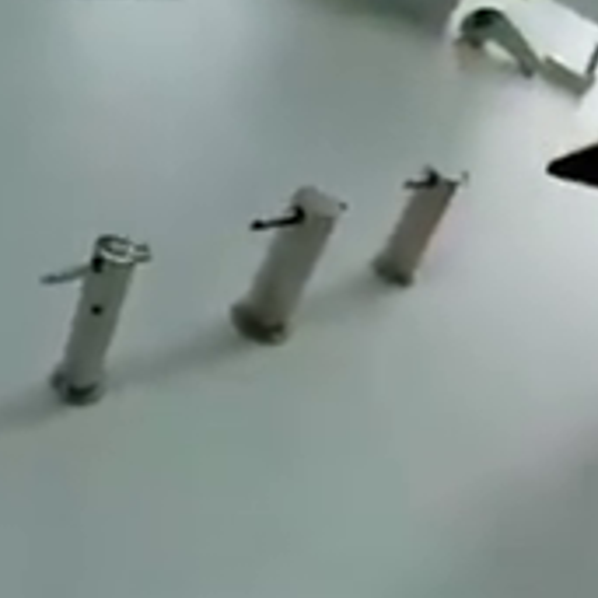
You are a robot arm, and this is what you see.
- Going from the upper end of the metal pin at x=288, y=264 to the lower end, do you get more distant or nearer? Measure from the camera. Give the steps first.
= Ends: lower x=253, y=337; upper x=321, y=191
Axis, upper to lower (right, down, forward): [-0.36, 0.74, 0.57]
Result: More distant
